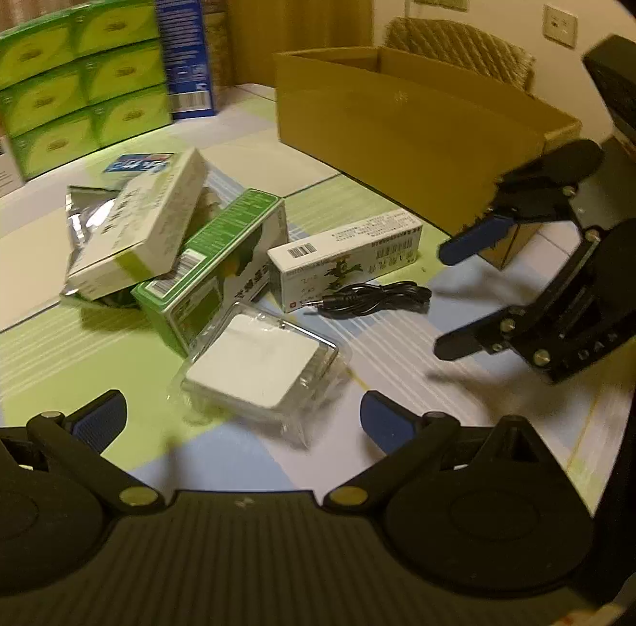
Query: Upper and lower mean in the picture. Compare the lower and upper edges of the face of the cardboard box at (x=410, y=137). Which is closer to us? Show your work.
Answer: Normal (right, down, forward): (-0.76, 0.48, -0.44)
Result: The upper edge
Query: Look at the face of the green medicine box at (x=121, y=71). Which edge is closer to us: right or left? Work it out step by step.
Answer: Normal (right, down, forward): (0.64, 0.64, -0.43)
Result: The left edge
